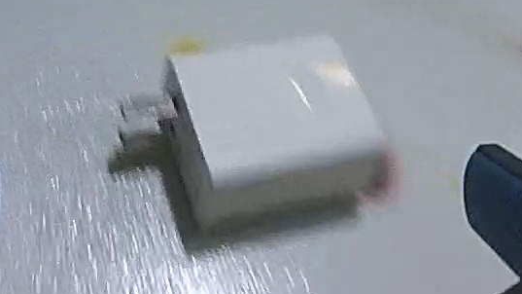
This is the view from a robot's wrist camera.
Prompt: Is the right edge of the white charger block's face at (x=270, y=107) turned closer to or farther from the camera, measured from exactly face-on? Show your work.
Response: Normal (right, down, forward): [0.20, -0.51, -0.84]
Result: Farther

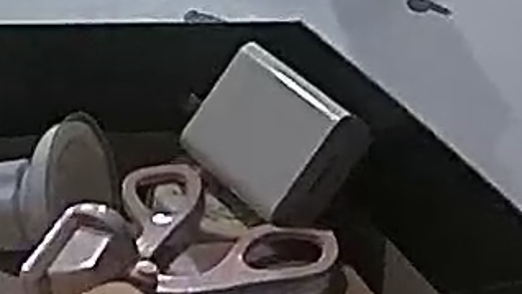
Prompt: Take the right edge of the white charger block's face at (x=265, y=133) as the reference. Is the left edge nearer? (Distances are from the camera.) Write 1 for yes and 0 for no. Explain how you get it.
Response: Normal (right, down, forward): [-0.48, -0.25, -0.84]
Result: 0

